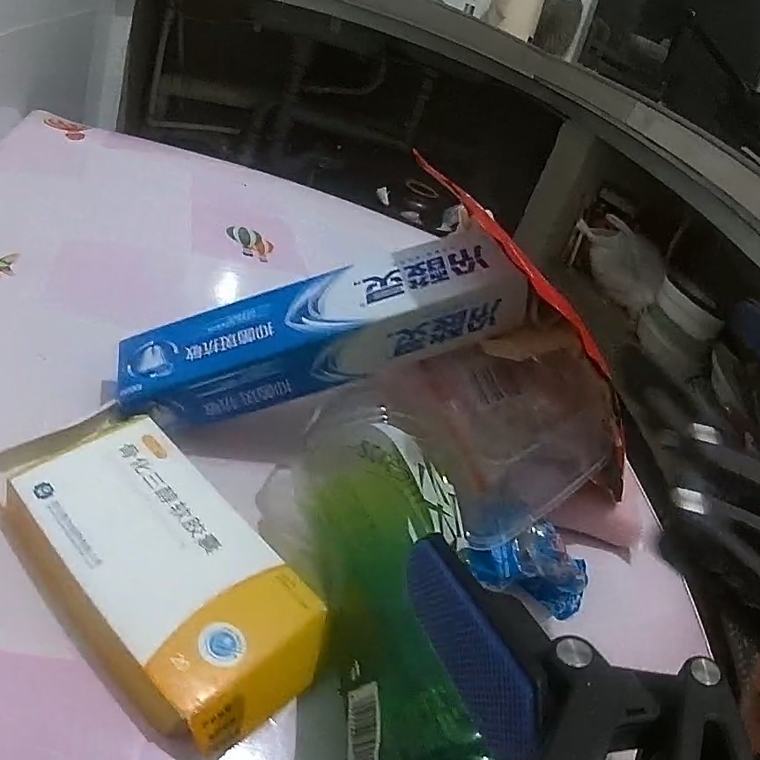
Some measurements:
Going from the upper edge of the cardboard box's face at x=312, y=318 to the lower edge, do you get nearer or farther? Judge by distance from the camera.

nearer

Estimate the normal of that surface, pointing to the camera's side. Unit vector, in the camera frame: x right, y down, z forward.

[-0.11, -0.65, -0.75]

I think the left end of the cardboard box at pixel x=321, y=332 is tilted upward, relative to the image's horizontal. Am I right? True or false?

false

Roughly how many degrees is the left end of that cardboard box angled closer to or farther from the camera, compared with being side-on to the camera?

closer by 3 degrees

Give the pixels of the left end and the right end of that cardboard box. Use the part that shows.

x=117, y=399 and x=523, y=269

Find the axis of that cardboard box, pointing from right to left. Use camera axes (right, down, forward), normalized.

[-0.95, 0.30, -0.12]

